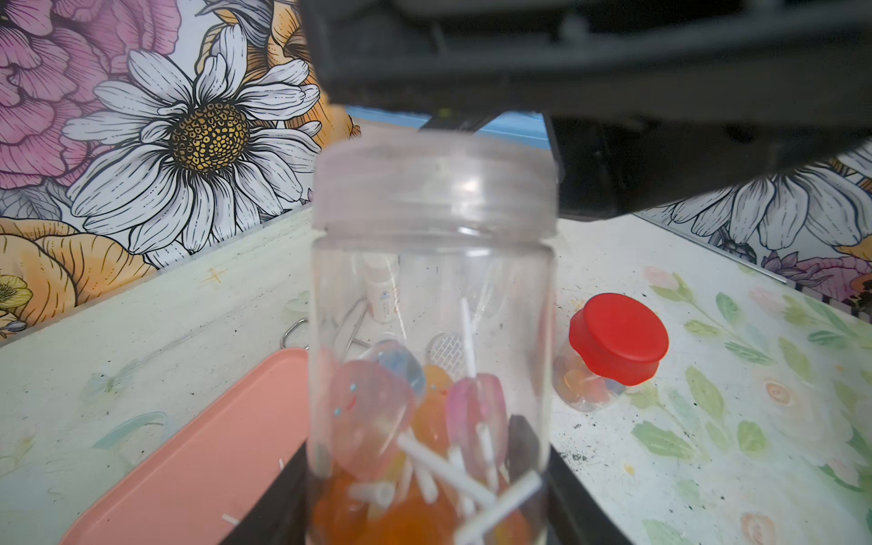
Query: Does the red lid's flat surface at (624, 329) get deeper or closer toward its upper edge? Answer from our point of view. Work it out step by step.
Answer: Normal (right, down, forward): x=0.02, y=-0.67, z=-0.74
Result: deeper
